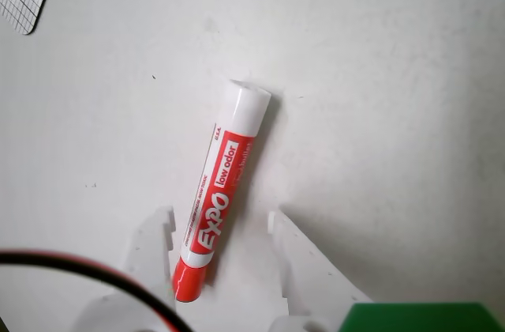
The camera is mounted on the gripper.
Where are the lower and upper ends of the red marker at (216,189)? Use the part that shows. (179,300) and (250,84)
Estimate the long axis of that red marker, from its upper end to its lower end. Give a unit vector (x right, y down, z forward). x=-0.33, y=0.87, z=0.37
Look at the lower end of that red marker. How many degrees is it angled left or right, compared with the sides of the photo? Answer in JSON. {"direction": "left", "degrees": 18}
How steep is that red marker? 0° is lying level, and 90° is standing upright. 0°
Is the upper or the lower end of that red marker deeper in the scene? Lower
